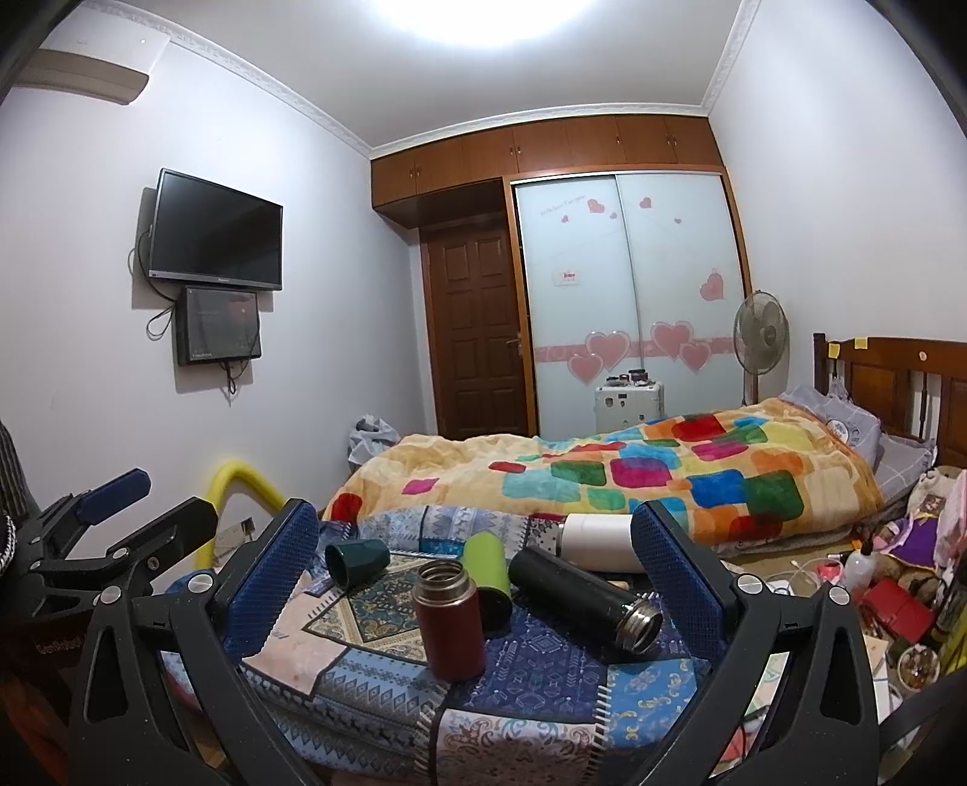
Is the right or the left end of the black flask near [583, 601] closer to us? Right
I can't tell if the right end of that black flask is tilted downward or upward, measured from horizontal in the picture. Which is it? Down
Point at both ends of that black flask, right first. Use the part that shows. [654, 641] and [513, 557]
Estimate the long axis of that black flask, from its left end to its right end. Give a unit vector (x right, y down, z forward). x=0.52, y=0.05, z=-0.85
